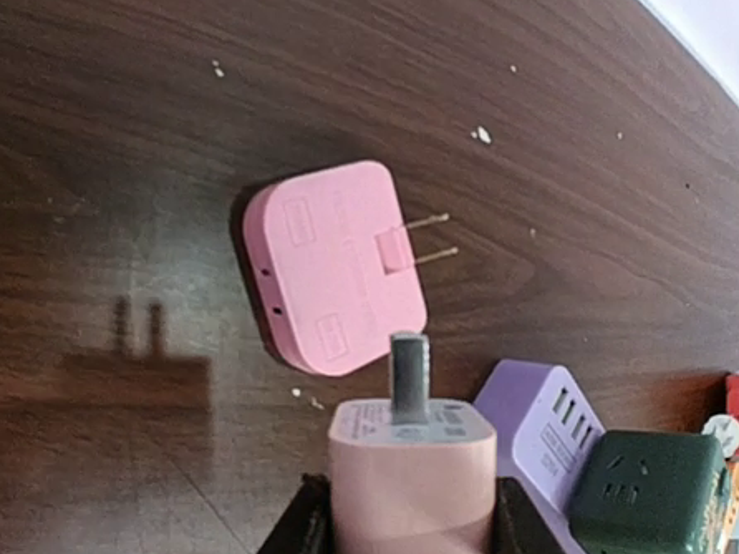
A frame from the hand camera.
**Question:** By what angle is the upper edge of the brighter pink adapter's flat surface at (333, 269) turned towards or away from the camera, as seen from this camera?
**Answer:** 2° away from the camera

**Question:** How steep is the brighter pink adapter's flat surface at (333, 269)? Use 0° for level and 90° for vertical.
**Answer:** 1°

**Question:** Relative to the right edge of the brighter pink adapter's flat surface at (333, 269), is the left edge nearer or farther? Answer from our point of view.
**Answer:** nearer

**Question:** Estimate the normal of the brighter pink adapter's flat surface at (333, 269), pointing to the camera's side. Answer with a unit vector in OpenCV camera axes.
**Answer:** x=0.60, y=-0.02, z=-0.80

